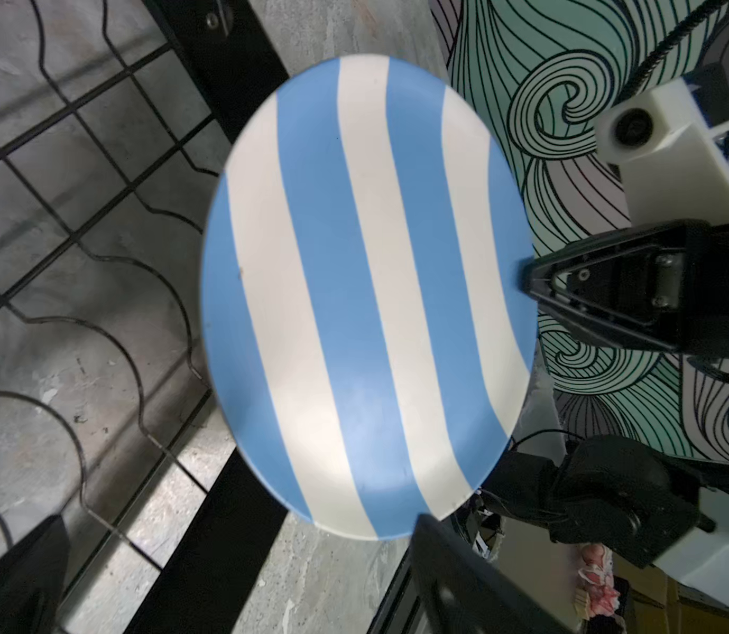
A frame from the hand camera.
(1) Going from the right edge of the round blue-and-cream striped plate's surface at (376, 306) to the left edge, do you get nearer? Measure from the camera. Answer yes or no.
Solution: Yes.
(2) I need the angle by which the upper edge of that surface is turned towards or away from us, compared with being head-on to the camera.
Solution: 1° towards us.
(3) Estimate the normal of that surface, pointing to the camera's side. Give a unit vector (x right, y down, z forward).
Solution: (0.67, 0.03, -0.74)
